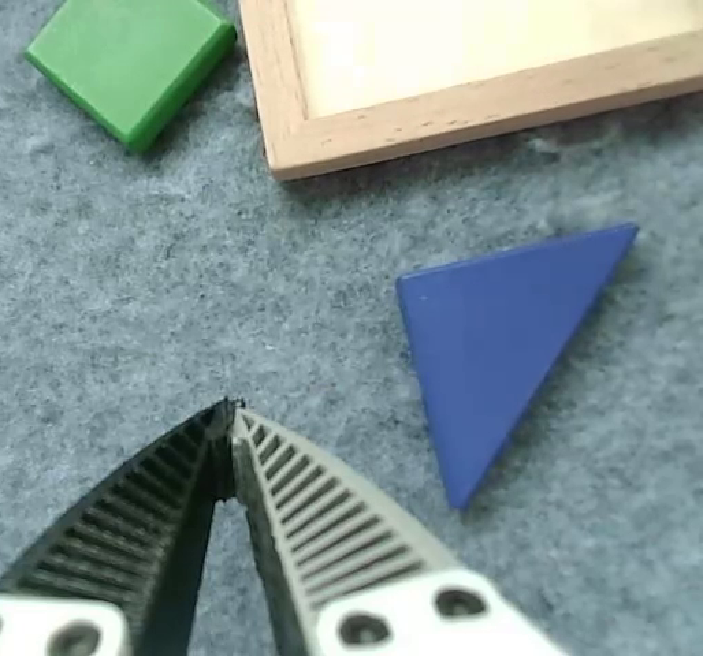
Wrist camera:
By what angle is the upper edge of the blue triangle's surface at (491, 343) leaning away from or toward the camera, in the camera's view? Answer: 1° away from the camera
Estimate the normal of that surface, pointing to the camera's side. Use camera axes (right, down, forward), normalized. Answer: x=-0.02, y=-0.05, z=-1.00
